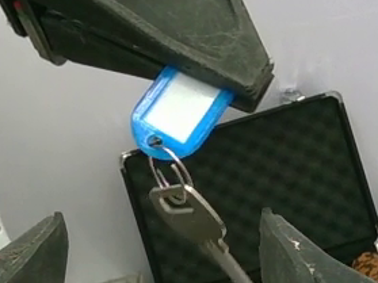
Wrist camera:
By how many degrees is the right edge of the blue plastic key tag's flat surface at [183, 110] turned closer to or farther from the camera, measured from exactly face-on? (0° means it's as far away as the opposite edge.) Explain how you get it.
Normal (right, down, forward): [-0.04, -0.42, -0.91]
Result: closer to the camera by 3°
